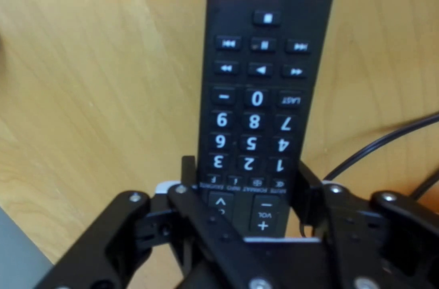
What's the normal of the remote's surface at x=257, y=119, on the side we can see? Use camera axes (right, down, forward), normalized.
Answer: x=0.04, y=0.38, z=-0.93
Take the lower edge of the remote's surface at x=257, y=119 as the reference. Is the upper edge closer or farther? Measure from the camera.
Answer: closer
